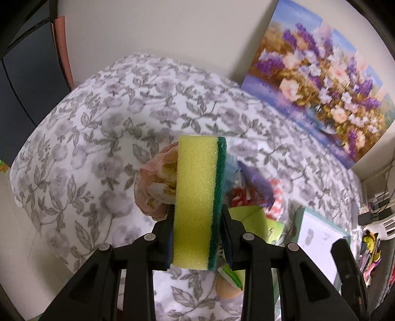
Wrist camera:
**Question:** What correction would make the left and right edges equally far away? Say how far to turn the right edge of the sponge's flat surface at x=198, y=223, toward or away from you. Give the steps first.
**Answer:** Normal (right, down, forward): (-0.05, -0.17, -0.98)
Result: Turn it 3 degrees away from me

